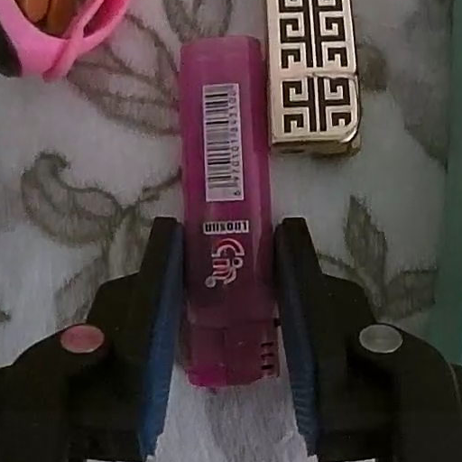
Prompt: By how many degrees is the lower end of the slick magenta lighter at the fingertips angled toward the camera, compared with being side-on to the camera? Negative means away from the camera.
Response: 2

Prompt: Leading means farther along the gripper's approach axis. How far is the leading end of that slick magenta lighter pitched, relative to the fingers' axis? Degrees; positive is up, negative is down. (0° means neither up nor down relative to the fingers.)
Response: 61

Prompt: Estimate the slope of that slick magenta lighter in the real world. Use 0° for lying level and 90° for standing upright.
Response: 1 deg

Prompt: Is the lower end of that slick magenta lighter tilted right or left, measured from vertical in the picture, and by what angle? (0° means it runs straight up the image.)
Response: right by 1 deg

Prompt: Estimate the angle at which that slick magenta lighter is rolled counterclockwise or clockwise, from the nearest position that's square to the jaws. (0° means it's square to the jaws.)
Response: counterclockwise by 2 deg

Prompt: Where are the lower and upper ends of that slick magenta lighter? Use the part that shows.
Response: (231, 389) and (222, 35)

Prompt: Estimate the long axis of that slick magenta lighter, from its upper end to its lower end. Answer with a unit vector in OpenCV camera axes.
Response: x=0.03, y=1.00, z=0.00

